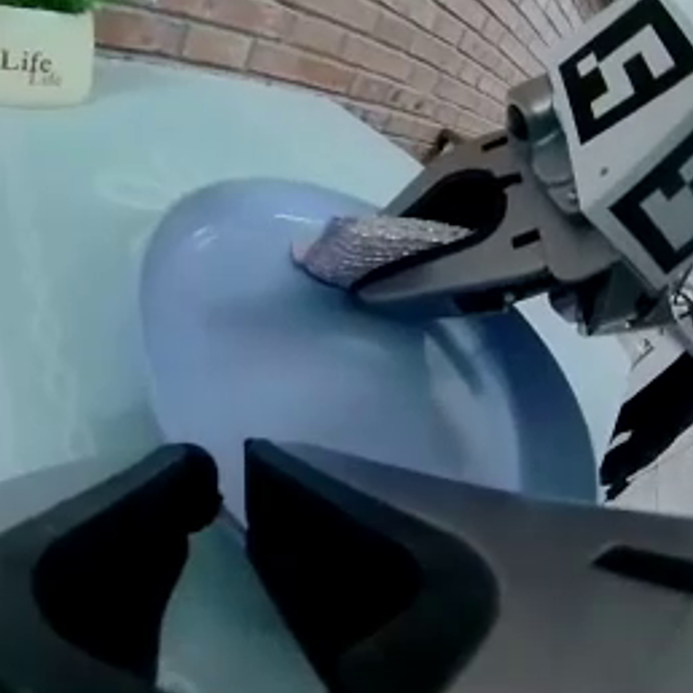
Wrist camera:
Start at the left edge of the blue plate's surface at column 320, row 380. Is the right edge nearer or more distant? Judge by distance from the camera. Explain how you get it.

Normal (right, down, forward): [0.53, -0.59, -0.61]
Result: more distant

